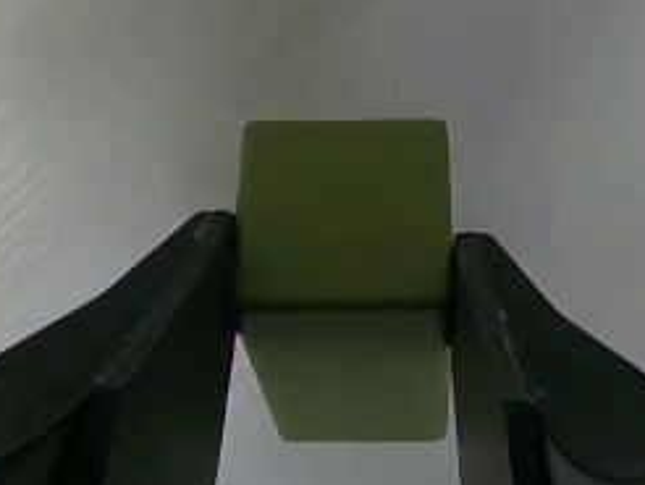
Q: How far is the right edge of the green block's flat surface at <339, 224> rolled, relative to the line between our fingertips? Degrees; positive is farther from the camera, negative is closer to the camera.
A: -1
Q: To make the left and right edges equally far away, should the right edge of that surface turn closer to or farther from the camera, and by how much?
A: turn it farther from the camera by 4°
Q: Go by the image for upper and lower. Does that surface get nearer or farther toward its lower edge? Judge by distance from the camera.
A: nearer
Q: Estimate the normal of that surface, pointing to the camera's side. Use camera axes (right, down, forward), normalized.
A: [-0.07, -0.42, -0.90]
